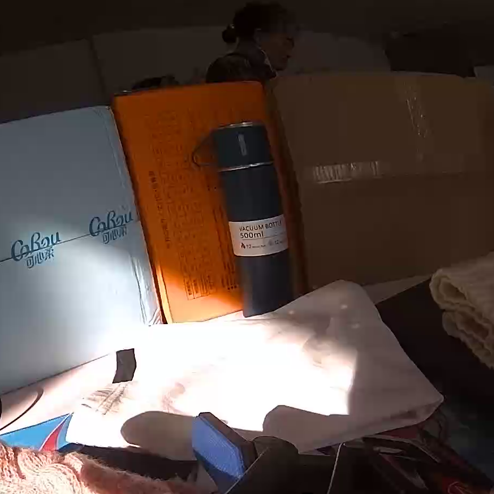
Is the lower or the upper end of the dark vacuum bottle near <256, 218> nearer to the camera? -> Upper.
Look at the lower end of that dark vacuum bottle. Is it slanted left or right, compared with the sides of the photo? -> Right.
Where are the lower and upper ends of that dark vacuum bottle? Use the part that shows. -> <267, 314> and <237, 123>
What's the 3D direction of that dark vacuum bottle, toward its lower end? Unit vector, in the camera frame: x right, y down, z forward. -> (0.13, 0.96, 0.23)
